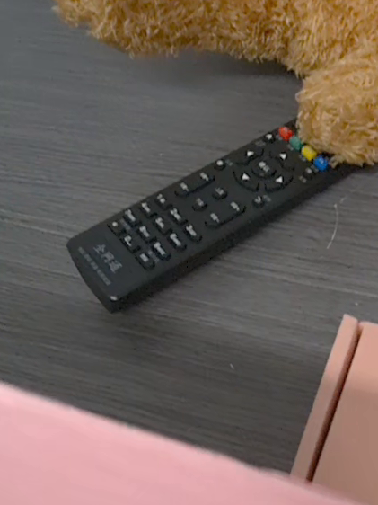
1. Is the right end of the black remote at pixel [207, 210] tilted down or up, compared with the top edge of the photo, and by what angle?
up by 31 degrees
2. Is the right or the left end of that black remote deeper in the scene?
right
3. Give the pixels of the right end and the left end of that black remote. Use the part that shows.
[336, 133] and [85, 284]
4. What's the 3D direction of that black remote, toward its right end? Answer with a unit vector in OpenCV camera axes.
[0.81, -0.45, 0.38]
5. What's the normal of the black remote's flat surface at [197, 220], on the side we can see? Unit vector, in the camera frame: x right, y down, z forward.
[-0.10, -0.73, -0.67]
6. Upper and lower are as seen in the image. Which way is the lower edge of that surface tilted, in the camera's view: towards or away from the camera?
towards
